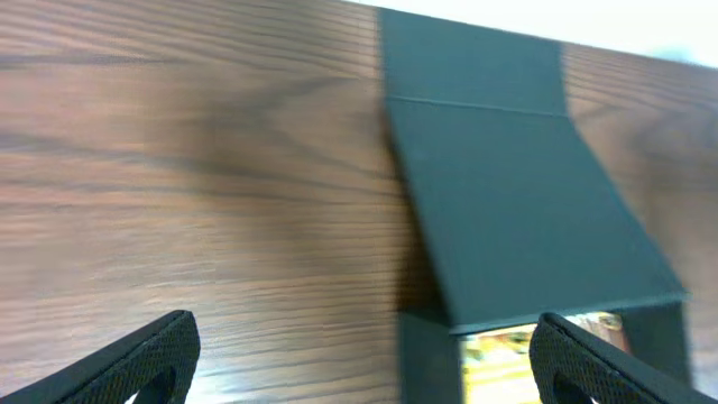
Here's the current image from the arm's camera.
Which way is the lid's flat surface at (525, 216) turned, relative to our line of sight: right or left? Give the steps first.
Normal (right, down, forward): x=0.28, y=-0.58, z=-0.76
Result: right
